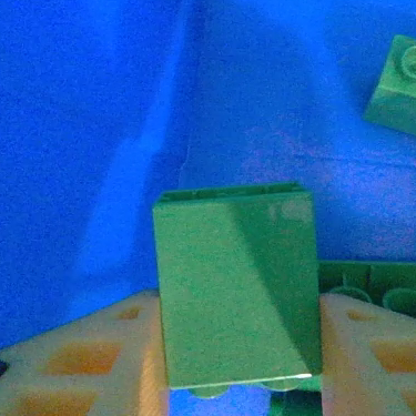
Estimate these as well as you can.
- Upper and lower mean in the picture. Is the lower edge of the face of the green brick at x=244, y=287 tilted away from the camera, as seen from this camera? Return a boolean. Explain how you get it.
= Normal (right, down, forward): (-0.02, 0.15, -0.99)
Result: true
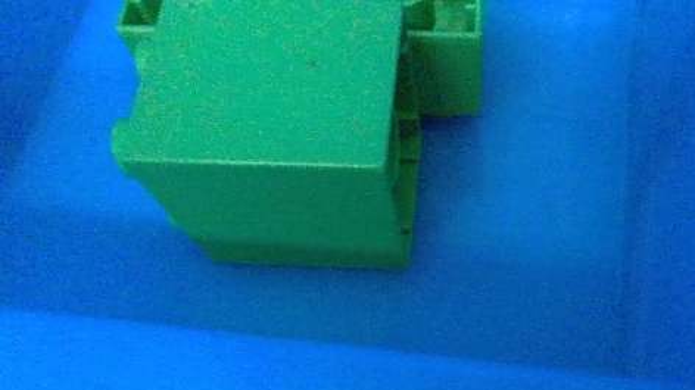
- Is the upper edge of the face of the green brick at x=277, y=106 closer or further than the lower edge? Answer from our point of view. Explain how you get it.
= Normal (right, down, forward): (-0.18, -0.54, -0.82)
Result: further
